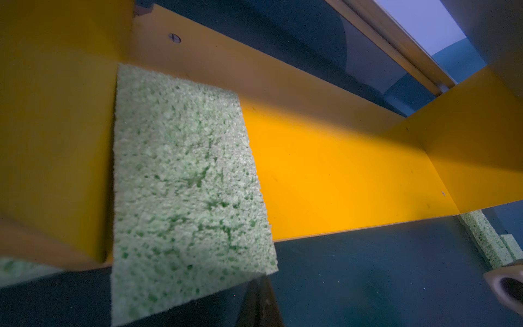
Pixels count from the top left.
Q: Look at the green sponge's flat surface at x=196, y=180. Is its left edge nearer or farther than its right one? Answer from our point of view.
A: Nearer.
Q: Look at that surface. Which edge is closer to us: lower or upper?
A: Lower.
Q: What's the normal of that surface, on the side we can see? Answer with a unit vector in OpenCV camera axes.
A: [0.45, -0.46, -0.76]
